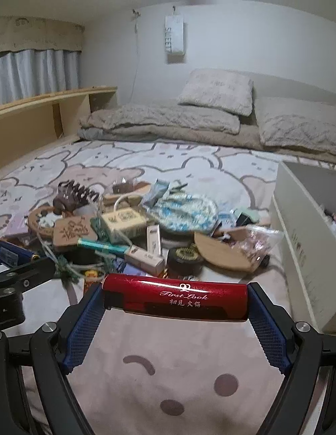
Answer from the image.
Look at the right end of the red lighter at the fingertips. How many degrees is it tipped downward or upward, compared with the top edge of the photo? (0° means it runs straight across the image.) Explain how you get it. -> Ends: right [249, 304]; left [101, 289]
Result: Downward by 6°
